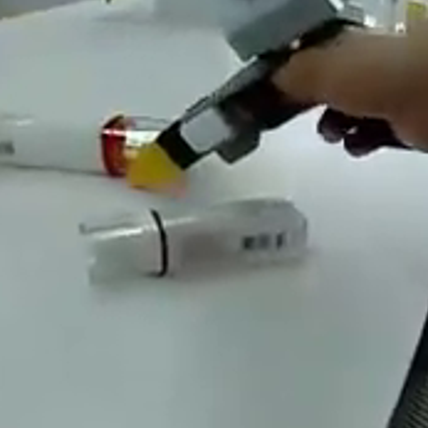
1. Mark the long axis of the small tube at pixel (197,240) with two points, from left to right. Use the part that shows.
(88,260) and (306,225)
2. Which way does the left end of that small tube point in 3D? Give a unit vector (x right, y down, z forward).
x=-0.94, y=0.16, z=-0.30
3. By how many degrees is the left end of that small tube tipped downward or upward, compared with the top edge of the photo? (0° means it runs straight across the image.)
down by 9 degrees
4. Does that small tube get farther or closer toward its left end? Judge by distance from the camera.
closer
